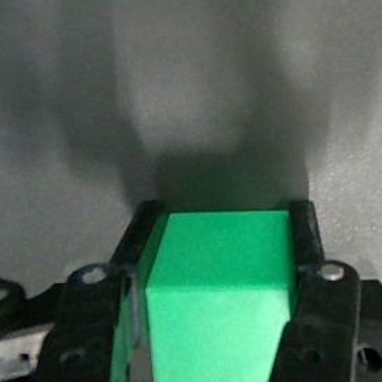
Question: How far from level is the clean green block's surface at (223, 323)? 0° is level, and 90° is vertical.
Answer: 11 degrees

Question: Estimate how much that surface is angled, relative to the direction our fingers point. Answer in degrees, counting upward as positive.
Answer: -2

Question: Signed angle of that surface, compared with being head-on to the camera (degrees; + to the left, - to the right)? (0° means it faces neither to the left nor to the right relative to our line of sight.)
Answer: 5

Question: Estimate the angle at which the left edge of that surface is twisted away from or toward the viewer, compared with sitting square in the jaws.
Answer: 1 degree away from the viewer

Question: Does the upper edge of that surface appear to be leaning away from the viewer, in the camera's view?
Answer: no

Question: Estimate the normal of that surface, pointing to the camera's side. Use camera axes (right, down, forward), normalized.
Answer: [-0.13, 0.37, -0.92]

